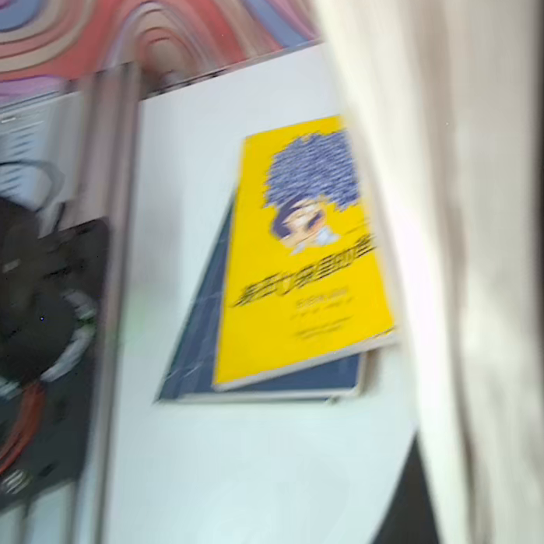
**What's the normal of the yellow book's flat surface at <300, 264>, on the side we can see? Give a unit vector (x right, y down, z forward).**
x=-0.41, y=-0.43, z=-0.80

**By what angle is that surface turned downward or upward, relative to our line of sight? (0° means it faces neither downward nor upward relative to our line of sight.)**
Upward by 28°

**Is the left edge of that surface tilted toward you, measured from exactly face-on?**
No

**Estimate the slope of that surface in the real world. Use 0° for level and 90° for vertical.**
3°

